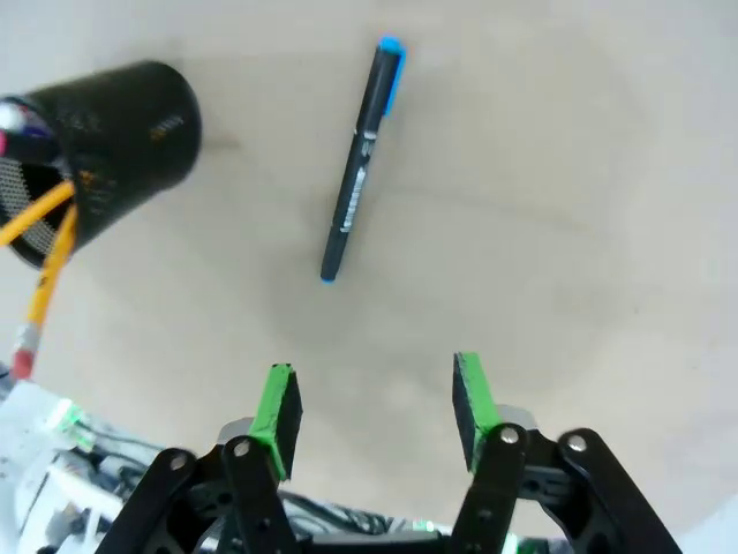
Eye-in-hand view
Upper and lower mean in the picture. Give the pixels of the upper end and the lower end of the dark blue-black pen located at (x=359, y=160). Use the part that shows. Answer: (x=395, y=38) and (x=325, y=282)
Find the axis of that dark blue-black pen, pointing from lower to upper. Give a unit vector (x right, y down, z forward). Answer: [0.27, -0.81, -0.52]
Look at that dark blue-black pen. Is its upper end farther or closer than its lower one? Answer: closer
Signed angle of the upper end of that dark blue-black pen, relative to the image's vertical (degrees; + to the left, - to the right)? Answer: -16
